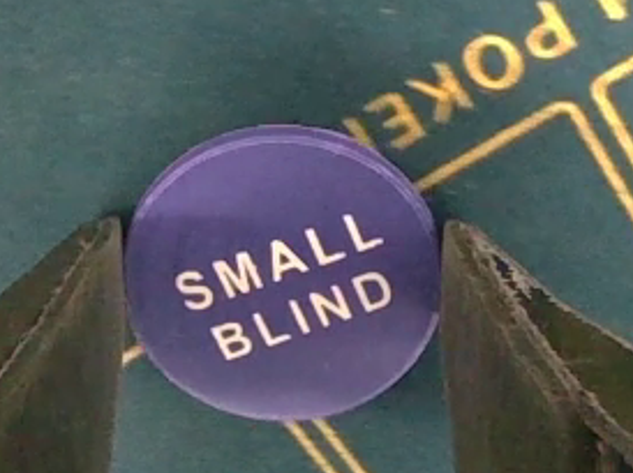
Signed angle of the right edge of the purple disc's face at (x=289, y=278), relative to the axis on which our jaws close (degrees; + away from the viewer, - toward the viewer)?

0

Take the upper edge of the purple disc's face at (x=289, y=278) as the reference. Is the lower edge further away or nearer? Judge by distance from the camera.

Further away

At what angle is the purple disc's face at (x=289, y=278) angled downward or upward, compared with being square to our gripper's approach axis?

Up by 30°

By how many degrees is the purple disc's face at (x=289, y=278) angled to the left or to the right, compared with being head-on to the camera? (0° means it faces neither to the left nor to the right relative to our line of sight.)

0°

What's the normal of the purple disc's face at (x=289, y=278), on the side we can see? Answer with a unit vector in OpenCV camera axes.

x=0.03, y=0.38, z=-0.92

